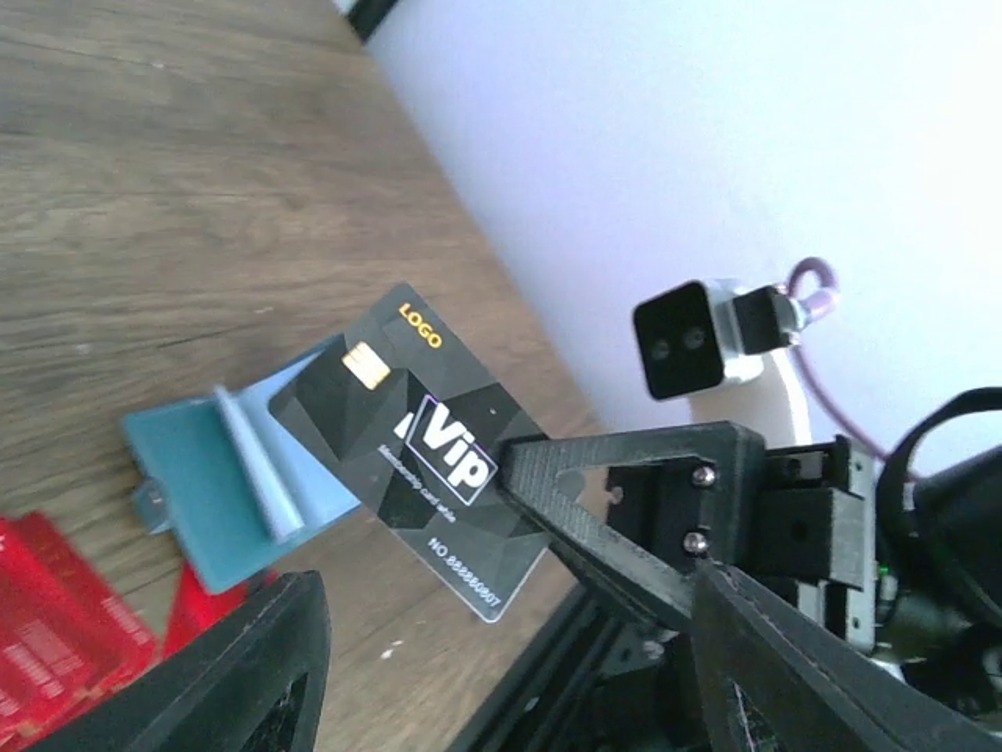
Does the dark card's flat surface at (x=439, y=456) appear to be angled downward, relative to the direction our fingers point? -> no
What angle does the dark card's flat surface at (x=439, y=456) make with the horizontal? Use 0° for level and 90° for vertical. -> 29°
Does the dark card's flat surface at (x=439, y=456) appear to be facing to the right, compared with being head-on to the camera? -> yes
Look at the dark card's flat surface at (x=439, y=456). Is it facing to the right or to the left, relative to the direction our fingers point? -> right
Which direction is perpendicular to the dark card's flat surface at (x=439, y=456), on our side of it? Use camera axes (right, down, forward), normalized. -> [0.45, -0.18, -0.88]
